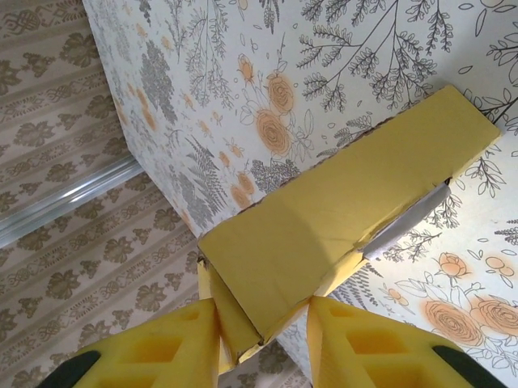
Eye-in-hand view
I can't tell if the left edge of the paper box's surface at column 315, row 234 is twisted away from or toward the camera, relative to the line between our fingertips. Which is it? Toward the camera
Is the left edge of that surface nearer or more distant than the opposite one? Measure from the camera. Nearer
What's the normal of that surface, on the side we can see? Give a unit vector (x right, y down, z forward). [0.15, -0.41, -0.90]
